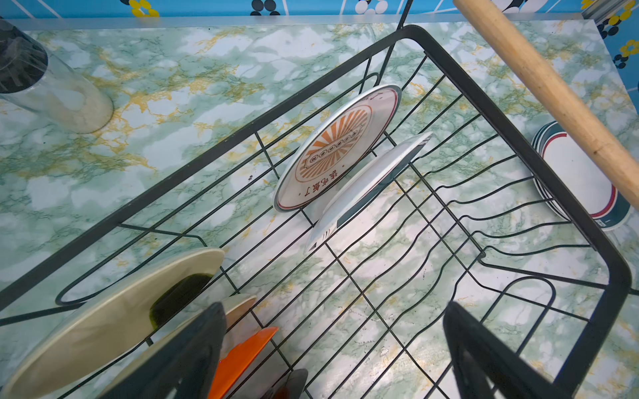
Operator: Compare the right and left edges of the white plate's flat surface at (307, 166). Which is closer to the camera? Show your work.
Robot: Normal (right, down, forward): [0.72, 0.64, -0.26]
Result: The left edge
